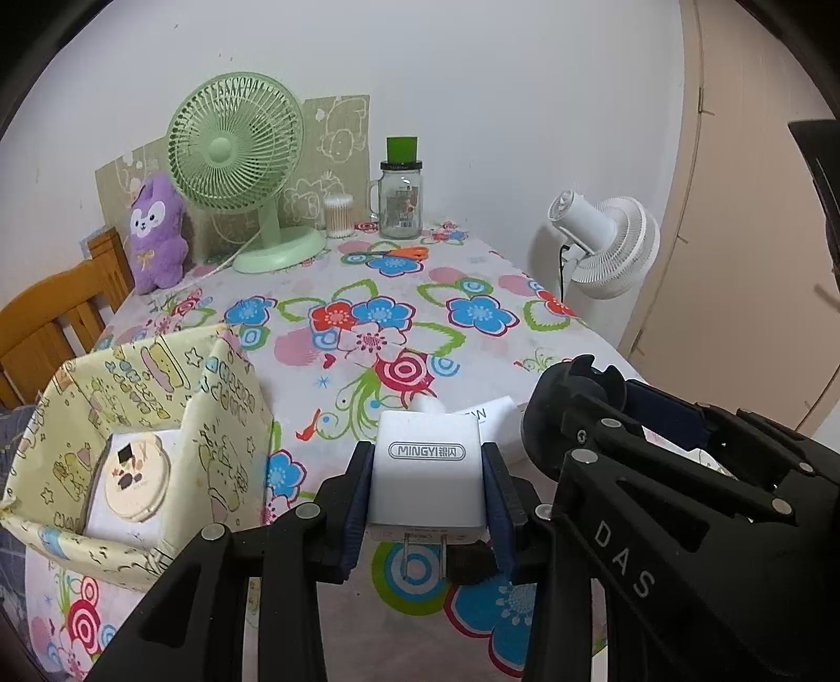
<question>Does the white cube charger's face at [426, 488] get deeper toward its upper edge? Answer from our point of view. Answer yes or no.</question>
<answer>Yes</answer>
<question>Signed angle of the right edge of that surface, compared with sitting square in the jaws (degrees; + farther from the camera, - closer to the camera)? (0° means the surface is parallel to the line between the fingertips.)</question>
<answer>2</answer>
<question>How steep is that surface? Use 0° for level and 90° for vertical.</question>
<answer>9 degrees</answer>
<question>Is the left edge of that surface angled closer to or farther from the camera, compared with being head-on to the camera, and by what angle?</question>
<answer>Closer by 3 degrees</answer>
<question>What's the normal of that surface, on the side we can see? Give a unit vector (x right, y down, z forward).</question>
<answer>(0.03, -0.68, -0.73)</answer>
